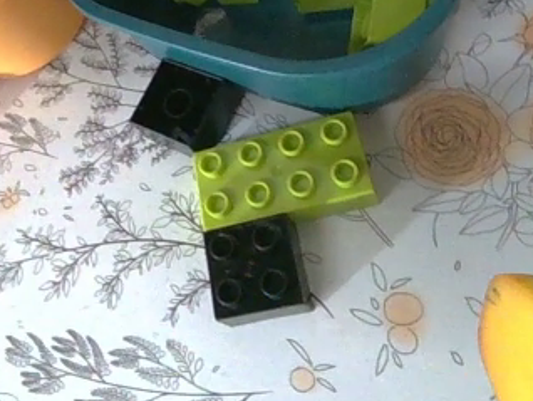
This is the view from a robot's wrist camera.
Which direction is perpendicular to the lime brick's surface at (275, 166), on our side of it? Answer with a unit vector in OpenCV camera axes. [-0.26, -0.23, -0.94]
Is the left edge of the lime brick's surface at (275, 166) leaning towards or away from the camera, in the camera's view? Away
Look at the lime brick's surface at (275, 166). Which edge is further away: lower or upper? Upper
